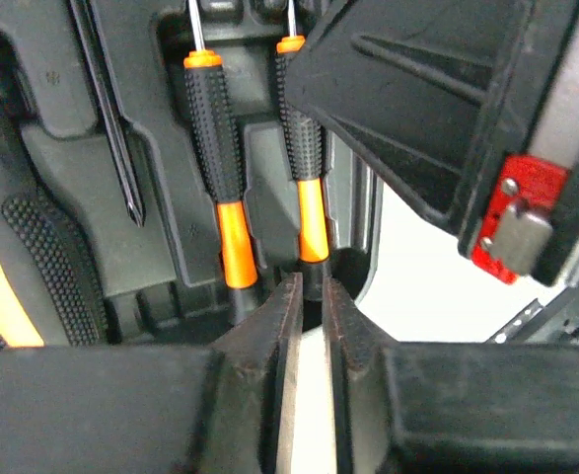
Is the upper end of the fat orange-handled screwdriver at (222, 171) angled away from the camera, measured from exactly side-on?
No.
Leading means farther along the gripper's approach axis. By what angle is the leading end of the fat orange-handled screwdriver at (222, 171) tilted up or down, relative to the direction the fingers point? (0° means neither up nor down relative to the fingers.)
64° up.
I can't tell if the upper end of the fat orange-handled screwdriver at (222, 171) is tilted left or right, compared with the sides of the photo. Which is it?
Left.
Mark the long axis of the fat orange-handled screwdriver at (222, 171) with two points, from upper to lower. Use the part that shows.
(190, 0) and (251, 319)
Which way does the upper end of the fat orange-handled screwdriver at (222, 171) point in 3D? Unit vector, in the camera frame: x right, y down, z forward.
(-0.12, -0.91, -0.40)
